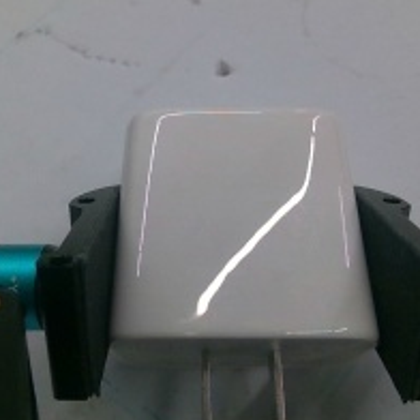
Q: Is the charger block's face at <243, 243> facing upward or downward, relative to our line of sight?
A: up
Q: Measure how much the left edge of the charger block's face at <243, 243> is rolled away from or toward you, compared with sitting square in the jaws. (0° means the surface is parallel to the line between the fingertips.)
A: away by 1°
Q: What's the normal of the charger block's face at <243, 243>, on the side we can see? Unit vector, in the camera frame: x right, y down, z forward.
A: x=0.02, y=-0.45, z=-0.89
